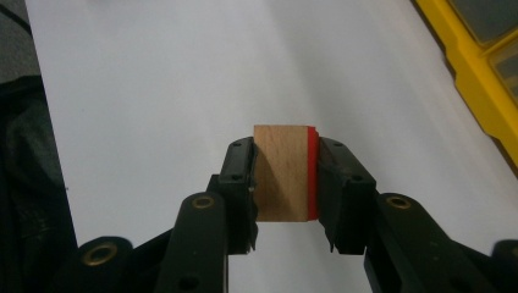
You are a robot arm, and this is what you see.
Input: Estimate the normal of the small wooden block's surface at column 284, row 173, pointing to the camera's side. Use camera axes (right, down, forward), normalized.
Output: (-0.10, -0.02, -0.99)
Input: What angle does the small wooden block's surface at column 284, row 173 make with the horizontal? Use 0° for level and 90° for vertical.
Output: 14°
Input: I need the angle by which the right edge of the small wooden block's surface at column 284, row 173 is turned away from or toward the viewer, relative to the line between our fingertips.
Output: 6° toward
